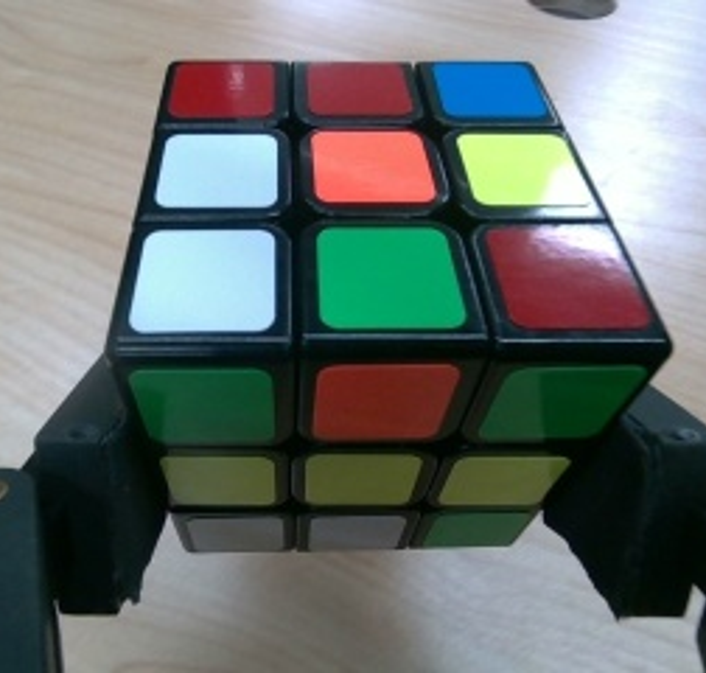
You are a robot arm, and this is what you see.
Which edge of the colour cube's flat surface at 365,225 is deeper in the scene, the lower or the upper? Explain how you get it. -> Normal (right, down, forward): x=0.07, y=-0.55, z=-0.83
Result: upper
